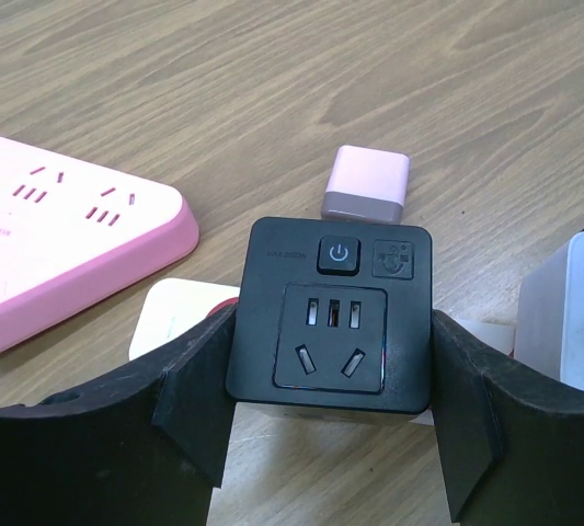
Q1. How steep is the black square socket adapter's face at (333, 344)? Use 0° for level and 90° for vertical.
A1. 6 degrees.

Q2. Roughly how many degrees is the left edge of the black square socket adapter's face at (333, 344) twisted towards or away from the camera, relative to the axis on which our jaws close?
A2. Towards by 1 degree.

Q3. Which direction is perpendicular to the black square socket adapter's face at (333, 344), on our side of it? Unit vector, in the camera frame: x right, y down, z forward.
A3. [-0.12, -0.27, -0.95]

